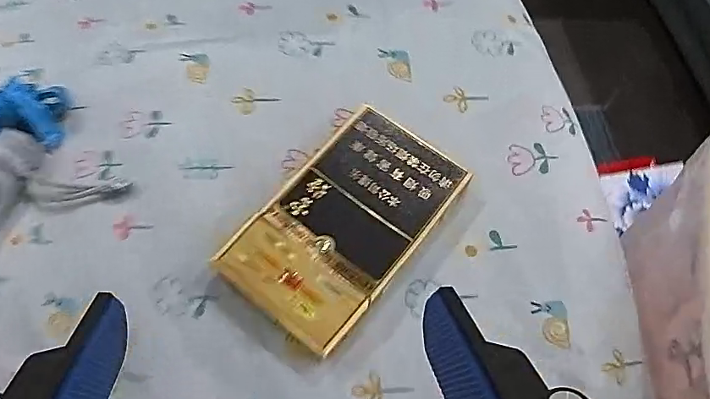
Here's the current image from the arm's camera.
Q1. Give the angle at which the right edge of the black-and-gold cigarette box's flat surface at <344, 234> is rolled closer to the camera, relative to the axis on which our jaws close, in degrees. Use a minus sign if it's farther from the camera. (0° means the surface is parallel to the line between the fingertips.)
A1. 6

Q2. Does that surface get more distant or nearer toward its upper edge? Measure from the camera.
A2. more distant

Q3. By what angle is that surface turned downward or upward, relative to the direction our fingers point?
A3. up by 45°

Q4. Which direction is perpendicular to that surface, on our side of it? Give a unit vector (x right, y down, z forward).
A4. [0.03, -0.45, -0.89]

